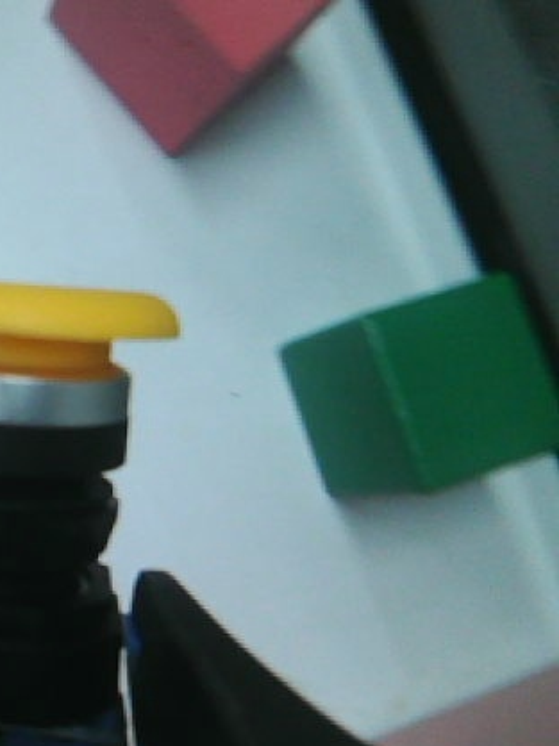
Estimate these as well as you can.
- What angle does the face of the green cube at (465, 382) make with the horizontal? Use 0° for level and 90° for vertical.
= 1°
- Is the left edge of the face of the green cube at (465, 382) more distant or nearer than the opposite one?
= nearer
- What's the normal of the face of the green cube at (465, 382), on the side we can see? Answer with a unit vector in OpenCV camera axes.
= x=0.45, y=-0.15, z=-0.88
